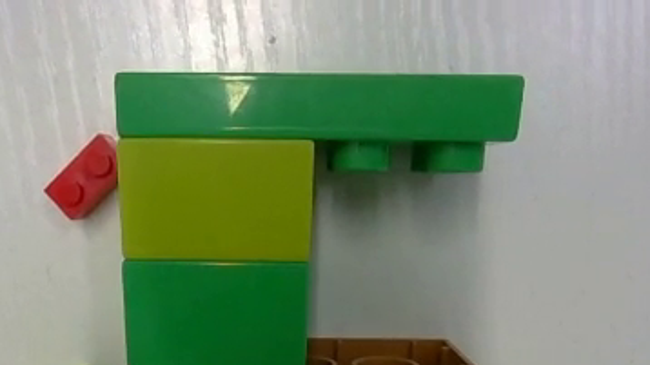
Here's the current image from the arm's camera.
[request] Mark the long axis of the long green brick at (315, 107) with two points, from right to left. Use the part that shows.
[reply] (520, 110) and (116, 107)
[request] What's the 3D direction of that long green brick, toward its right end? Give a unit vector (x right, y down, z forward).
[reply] (1.00, 0.02, 0.06)
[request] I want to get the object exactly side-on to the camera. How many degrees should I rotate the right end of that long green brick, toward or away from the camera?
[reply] Turn it toward the camera by 3 deg
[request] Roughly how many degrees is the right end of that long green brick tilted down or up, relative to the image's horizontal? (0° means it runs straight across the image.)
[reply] 0 deg
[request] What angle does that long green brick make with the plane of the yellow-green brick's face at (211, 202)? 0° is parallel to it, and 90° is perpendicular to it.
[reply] 1 deg
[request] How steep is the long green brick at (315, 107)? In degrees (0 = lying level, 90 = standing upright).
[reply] 0 deg
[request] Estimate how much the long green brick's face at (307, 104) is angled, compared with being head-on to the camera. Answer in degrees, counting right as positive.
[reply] 2
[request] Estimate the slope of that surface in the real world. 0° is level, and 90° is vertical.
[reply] 1 deg
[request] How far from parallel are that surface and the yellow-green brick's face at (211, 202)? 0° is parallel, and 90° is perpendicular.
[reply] 2 deg
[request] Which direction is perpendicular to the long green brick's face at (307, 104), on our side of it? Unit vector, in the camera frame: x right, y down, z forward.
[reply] (0.06, -0.02, -1.00)
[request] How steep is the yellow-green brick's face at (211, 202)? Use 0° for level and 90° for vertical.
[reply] 2 deg
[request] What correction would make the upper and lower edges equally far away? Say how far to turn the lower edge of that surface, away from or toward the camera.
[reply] Turn it toward the camera by 2 deg
